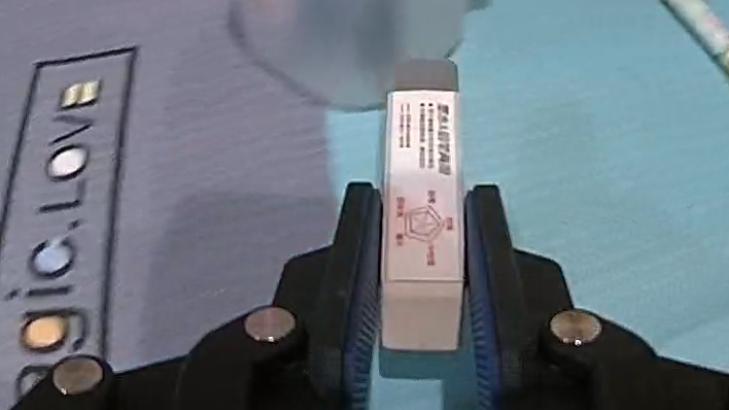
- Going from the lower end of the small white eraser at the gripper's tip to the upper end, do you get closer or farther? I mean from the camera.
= farther
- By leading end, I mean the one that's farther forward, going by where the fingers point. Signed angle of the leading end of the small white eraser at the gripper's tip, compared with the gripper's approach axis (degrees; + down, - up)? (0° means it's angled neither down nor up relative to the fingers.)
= -35
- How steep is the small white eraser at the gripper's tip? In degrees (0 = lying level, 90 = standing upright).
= 4 degrees
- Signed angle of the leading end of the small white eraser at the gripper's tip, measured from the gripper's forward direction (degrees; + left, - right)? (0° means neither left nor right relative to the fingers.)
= 1
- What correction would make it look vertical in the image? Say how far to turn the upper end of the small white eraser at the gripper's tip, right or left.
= turn it 1 degree right
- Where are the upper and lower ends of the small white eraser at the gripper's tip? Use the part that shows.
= x=419, y=61 and x=424, y=351
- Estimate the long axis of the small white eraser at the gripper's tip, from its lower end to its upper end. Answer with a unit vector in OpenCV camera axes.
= x=0.03, y=-0.91, z=0.42
